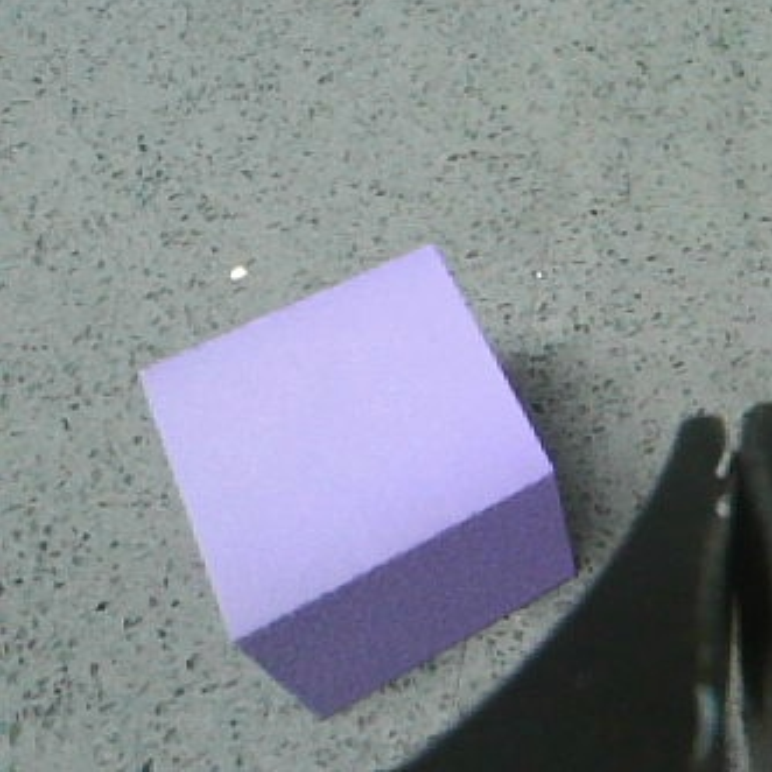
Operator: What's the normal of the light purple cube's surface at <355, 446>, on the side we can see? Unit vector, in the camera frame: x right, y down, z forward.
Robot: [-0.20, -0.44, -0.88]
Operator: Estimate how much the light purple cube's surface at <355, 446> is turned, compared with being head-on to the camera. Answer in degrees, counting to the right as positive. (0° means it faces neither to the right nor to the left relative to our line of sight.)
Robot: -14
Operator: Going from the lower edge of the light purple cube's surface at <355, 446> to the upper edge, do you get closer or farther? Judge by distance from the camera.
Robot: Farther
